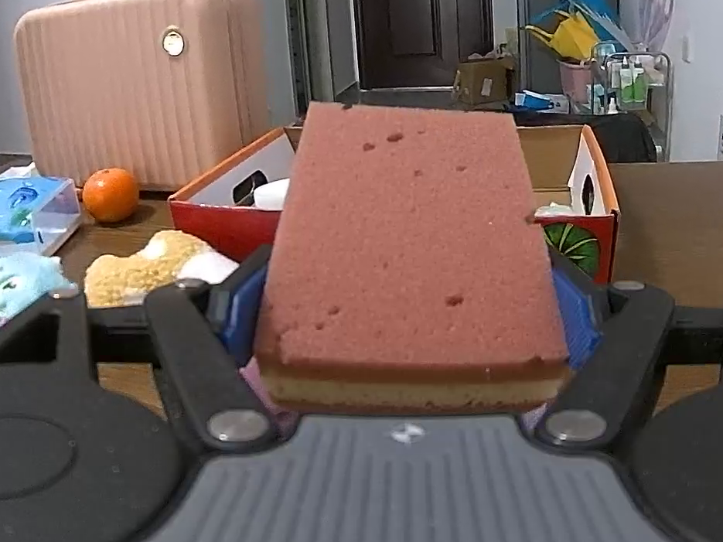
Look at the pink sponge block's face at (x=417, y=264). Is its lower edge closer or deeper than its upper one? Closer
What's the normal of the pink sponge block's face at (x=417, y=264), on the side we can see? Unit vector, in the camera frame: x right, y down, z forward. x=0.01, y=-0.65, z=-0.76
